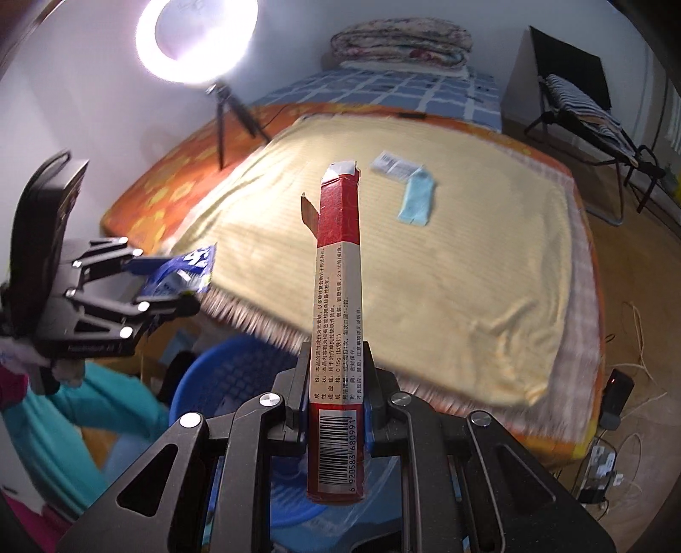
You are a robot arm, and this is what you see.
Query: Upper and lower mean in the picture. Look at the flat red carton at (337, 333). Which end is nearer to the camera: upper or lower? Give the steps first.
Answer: Ends: upper (340, 160); lower (332, 503)
Axis, lower to upper (right, down, forward): [0.01, -0.90, 0.43]
Result: the lower end
